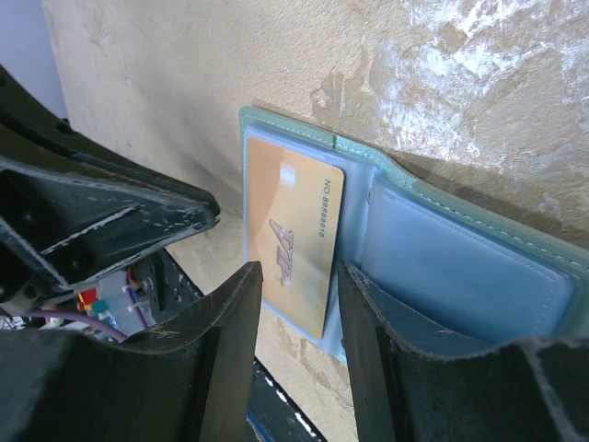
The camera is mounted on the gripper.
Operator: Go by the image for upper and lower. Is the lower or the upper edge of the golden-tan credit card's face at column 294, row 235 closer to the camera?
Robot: the upper edge
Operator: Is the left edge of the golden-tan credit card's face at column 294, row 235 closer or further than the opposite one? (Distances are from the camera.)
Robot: further
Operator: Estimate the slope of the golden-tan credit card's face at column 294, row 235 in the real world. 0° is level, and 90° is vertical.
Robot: 5 deg
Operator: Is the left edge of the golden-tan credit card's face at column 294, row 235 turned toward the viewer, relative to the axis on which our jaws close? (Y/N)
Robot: N
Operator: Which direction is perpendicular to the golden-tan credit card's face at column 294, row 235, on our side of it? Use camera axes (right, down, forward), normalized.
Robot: x=-0.70, y=0.30, z=-0.65
